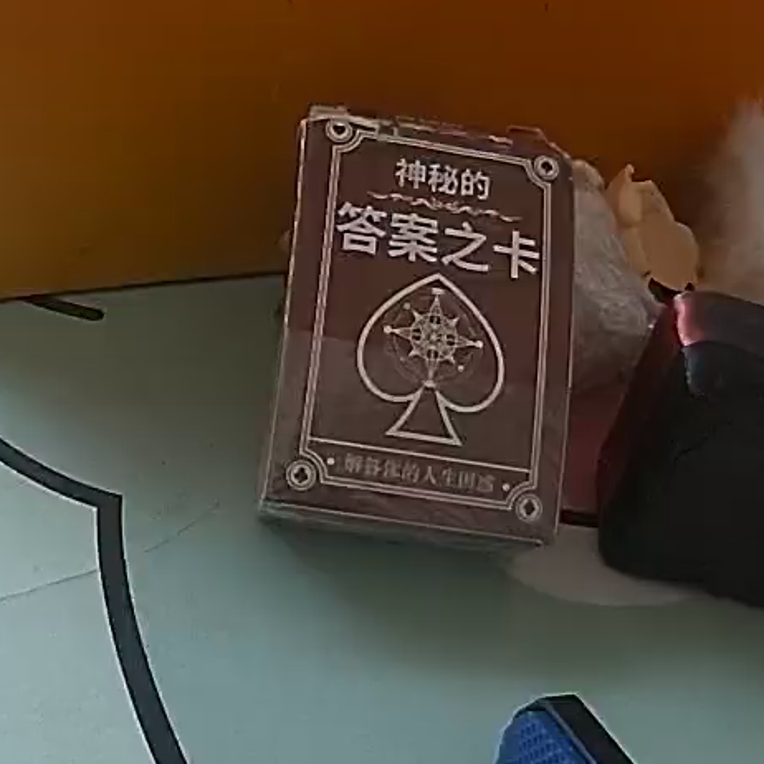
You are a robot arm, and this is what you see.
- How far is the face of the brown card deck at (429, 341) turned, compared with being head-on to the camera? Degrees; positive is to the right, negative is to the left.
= 12
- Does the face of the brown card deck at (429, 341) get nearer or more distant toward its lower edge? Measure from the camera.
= nearer
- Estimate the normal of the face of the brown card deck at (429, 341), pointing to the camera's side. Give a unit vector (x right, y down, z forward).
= (0.16, -0.23, -0.96)
